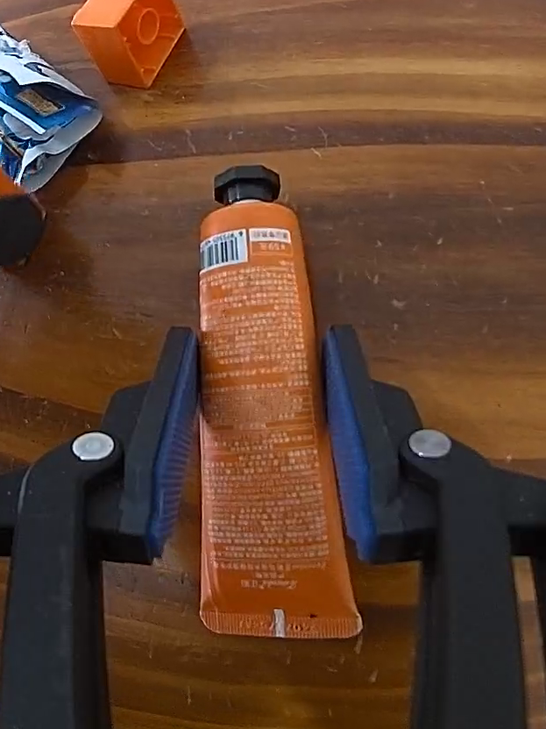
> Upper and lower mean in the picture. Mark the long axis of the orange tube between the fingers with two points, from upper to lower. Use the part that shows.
251,165 and 275,645
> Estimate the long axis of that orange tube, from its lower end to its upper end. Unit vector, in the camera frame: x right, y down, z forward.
(-0.06, -0.97, 0.22)
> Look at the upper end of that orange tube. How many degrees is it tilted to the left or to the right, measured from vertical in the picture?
3° left
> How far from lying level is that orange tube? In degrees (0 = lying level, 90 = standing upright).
1°
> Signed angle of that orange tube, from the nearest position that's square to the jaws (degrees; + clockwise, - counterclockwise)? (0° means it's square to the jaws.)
-4
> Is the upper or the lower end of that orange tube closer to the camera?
Lower
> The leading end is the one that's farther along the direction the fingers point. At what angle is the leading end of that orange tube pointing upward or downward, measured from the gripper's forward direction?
46° up
